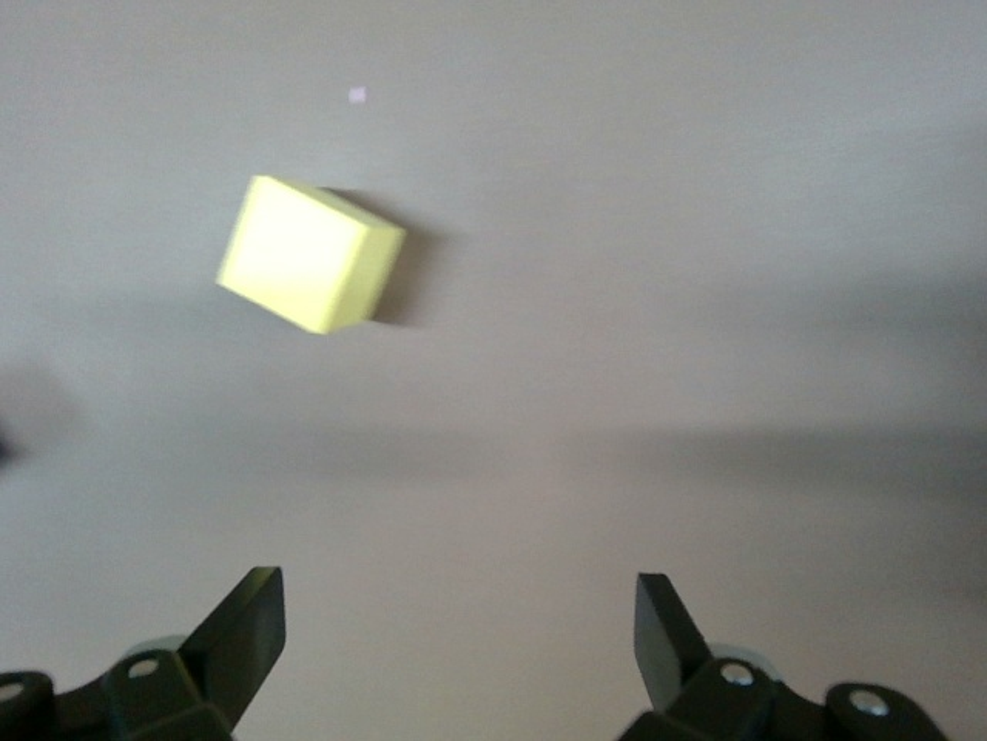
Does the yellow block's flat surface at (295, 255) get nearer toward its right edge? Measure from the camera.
yep

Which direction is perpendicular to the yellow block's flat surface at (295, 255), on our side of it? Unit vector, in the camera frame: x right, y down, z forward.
x=-0.16, y=0.19, z=-0.97

